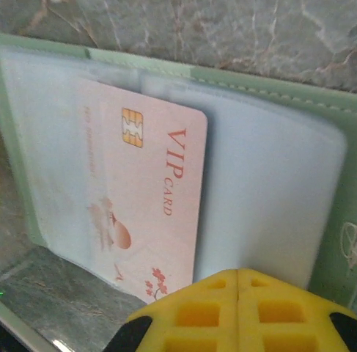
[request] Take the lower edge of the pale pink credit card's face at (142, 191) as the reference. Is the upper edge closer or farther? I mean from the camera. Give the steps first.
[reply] Normal (right, down, forward): x=-0.62, y=0.31, z=-0.72
Result: closer
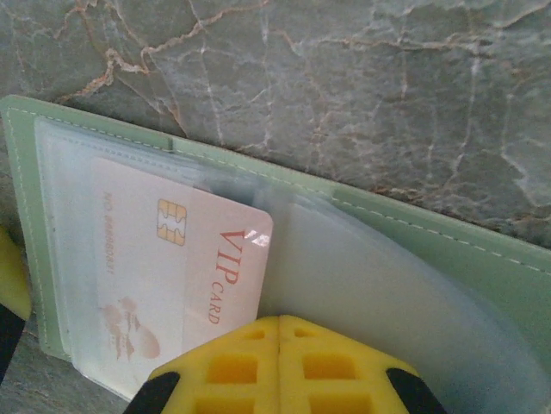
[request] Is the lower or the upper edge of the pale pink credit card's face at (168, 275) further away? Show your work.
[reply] Normal (right, down, forward): x=-0.36, y=0.31, z=-0.88
Result: lower
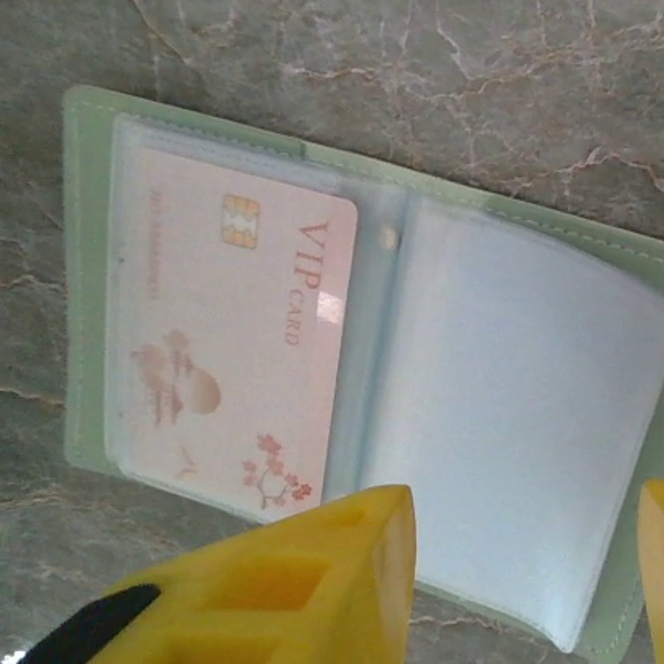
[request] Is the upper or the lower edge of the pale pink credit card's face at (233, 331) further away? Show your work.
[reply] Normal (right, down, forward): x=-0.42, y=0.35, z=-0.84
Result: lower
